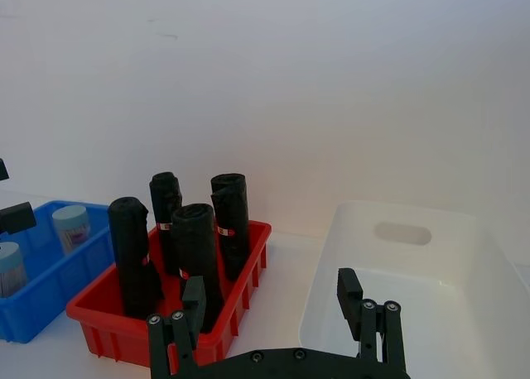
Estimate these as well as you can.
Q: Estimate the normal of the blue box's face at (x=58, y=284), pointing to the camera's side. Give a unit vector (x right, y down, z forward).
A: [0.97, 0.15, -0.20]
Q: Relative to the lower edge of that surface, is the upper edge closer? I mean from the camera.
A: Yes
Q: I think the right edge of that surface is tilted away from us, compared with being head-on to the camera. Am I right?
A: Yes
